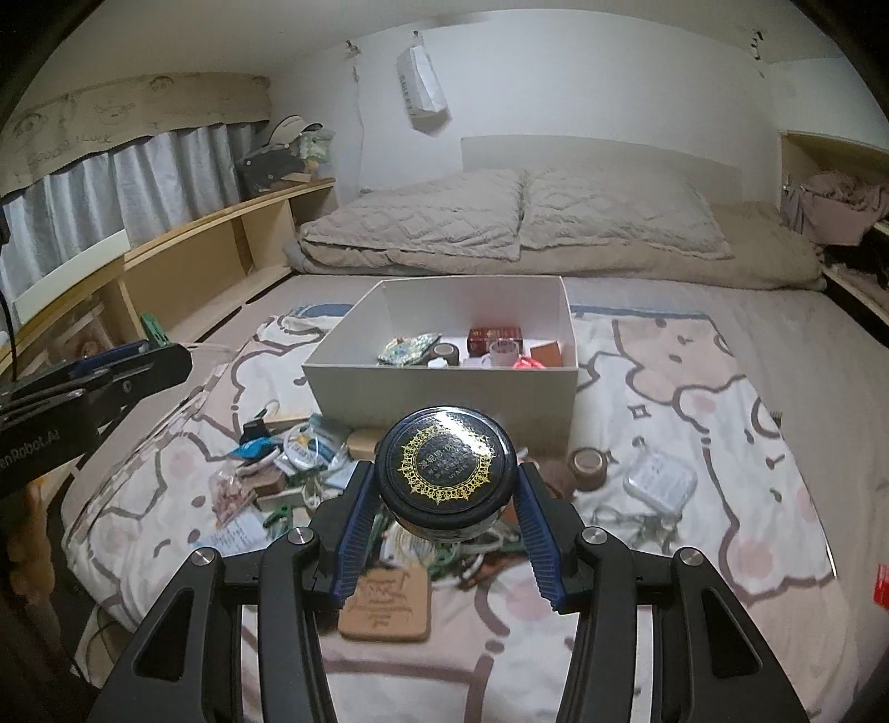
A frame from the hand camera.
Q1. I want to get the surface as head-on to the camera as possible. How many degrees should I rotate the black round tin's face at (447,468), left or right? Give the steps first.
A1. Normal (right, down, forward): x=-0.08, y=-0.70, z=-0.71
Result: turn it 5° right

